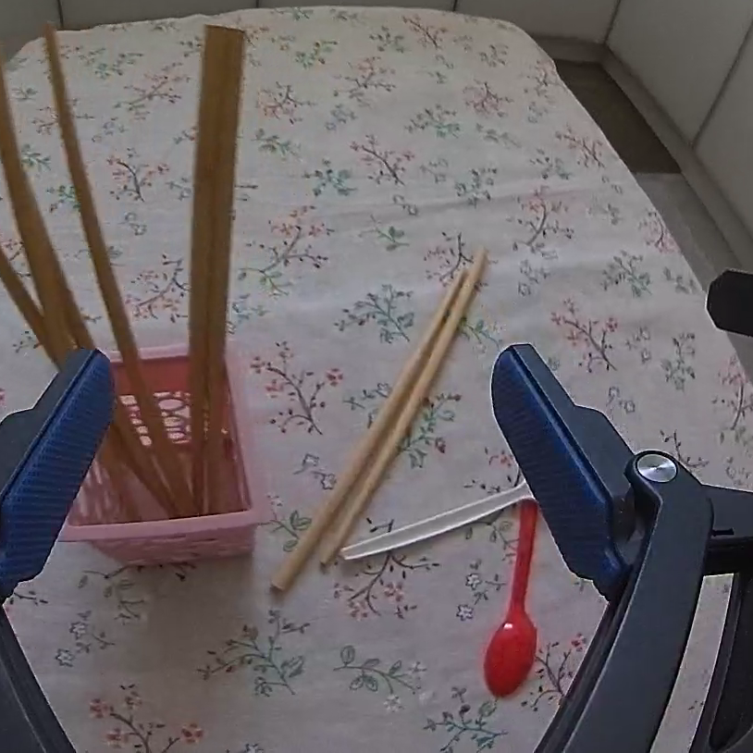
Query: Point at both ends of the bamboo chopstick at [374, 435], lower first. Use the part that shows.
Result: [276, 591] and [462, 272]
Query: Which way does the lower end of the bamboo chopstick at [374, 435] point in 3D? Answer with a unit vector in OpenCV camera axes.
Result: [-0.44, 0.76, -0.47]
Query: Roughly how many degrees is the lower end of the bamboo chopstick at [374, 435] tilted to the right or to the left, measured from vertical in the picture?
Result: Left by 30°
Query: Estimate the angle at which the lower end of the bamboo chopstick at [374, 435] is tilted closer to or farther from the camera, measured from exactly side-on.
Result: Closer by 25°
